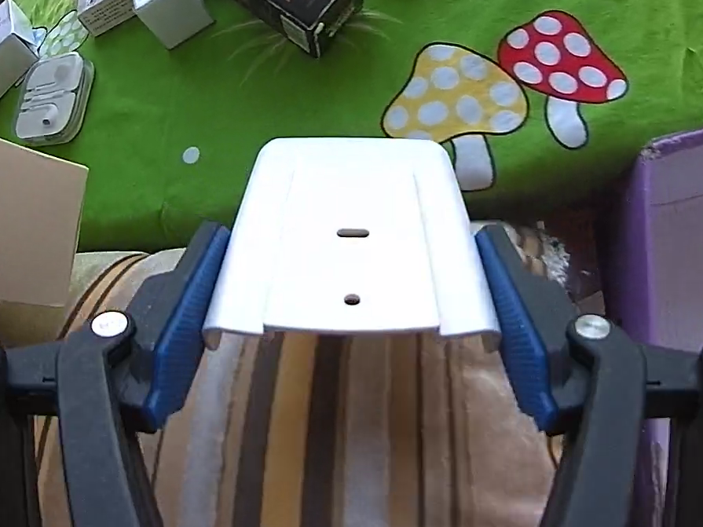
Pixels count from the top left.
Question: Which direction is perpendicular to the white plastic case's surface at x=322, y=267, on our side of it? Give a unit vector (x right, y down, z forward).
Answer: (0.02, -0.74, -0.67)

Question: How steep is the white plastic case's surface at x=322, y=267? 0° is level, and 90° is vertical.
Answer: 39°

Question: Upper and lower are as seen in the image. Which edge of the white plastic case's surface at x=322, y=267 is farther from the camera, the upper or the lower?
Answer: upper

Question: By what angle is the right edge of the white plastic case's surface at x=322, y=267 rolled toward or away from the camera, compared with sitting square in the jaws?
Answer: away by 1°

